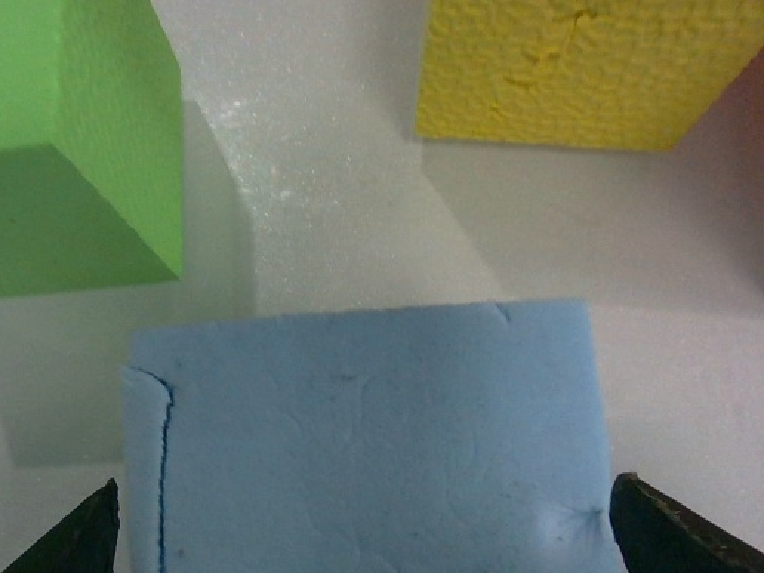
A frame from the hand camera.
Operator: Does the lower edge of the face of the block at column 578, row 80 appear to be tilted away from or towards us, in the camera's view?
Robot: away
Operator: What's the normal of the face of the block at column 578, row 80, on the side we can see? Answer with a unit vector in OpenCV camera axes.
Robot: x=-0.14, y=0.95, z=-0.29
